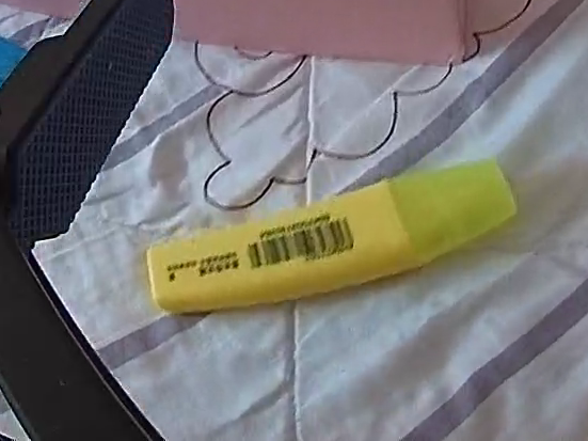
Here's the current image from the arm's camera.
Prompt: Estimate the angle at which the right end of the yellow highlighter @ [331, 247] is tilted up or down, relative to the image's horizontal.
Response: Up by 15°.

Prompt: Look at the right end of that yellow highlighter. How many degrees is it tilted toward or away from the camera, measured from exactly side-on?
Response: Toward by 14°.

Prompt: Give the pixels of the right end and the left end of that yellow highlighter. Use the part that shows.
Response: [511, 186] and [146, 286]

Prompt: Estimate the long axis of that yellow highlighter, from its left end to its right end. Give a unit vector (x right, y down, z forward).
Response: x=0.92, y=-0.29, z=-0.25

